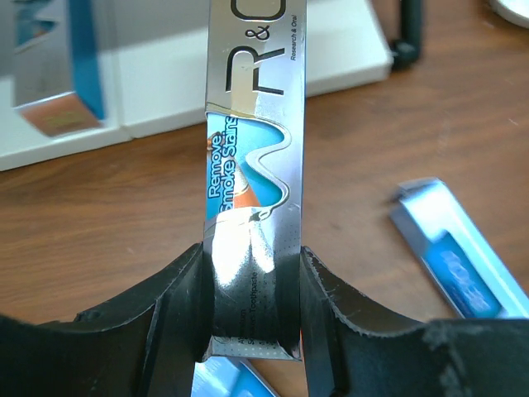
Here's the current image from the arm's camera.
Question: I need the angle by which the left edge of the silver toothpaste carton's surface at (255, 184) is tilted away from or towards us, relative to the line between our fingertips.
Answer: 1° away.

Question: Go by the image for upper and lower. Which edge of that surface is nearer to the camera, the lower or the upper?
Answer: Lower.

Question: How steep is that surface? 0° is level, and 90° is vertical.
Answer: 8°.

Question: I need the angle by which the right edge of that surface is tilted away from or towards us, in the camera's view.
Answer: 2° towards.

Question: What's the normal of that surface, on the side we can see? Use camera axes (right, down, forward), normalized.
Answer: x=-0.01, y=-0.15, z=-0.99

